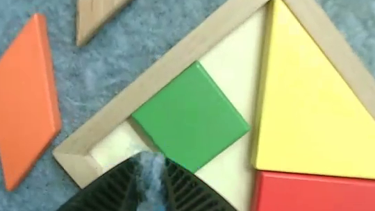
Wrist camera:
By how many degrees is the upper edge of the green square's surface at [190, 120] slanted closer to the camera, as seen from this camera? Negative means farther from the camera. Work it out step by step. Normal (right, down, forward): (0.02, 0.14, -0.99)
Result: 11
